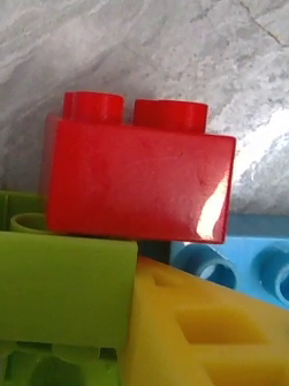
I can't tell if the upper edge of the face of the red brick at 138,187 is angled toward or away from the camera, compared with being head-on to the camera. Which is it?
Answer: Toward
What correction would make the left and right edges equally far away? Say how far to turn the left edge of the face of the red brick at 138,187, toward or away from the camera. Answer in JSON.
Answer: {"turn": "away", "degrees": 17}
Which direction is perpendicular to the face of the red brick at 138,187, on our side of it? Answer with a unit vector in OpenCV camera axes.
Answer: (0.30, 0.20, -0.93)
